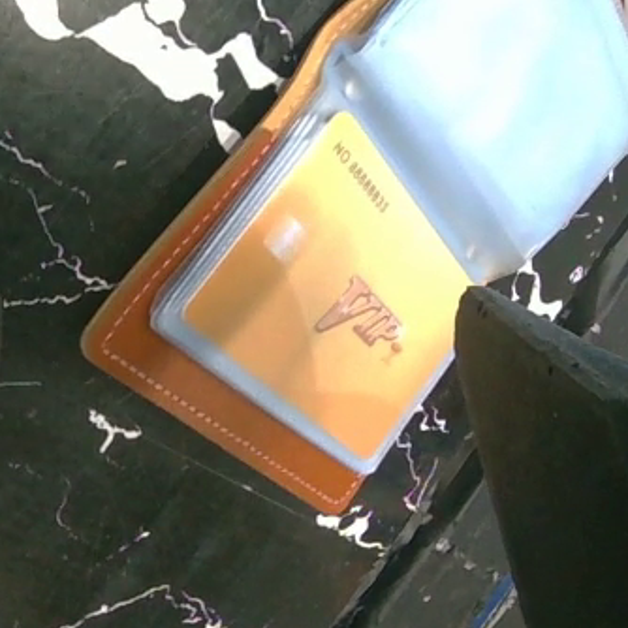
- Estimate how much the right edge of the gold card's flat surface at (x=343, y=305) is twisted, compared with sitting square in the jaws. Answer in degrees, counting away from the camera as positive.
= 33
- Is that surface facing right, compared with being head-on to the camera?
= Yes
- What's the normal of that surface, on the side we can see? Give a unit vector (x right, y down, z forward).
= (0.61, 0.45, -0.66)
